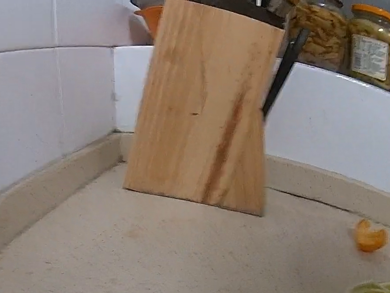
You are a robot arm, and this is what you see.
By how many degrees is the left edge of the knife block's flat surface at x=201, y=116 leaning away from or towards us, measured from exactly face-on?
away from us by 10 deg
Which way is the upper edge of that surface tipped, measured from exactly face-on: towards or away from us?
towards us
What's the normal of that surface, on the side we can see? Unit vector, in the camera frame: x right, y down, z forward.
(-0.19, 0.23, -0.95)
